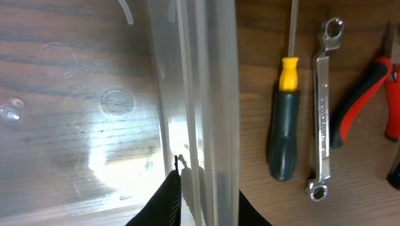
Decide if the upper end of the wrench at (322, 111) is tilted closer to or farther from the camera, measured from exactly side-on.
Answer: Closer
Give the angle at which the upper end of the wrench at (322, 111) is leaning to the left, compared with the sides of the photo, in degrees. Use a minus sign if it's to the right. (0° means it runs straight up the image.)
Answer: -1
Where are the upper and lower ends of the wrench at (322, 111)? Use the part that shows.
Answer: (323, 19) and (320, 202)
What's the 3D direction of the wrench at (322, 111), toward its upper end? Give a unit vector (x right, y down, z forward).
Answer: (-0.16, -0.95, -0.29)
